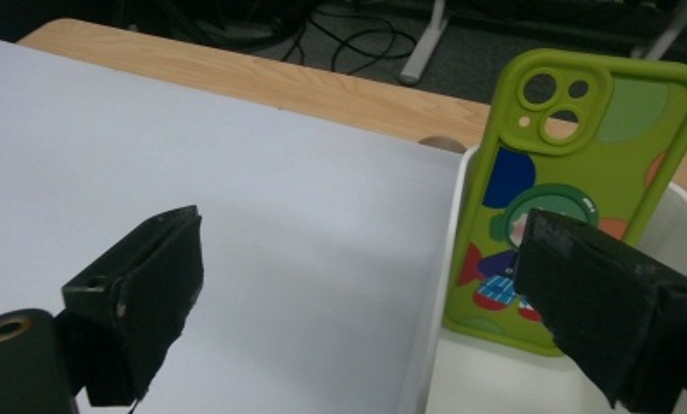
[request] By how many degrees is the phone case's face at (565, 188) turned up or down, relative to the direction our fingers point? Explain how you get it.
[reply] Normal (right, down, forward): (-0.19, 0.41, -0.89)
Fingers: (-0.06, -0.31, 0.95)
Result: 7° down.
